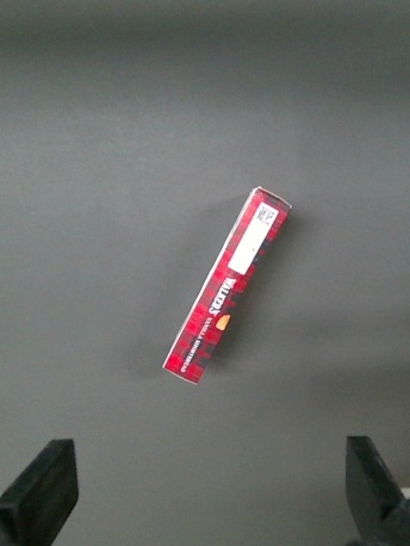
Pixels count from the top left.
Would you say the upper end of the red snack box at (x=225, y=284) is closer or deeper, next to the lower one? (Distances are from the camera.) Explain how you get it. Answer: Ends: upper (x=272, y=193); lower (x=178, y=376)
Axis, lower to upper (right, down, forward): (0.44, -0.88, -0.21)
Result: closer
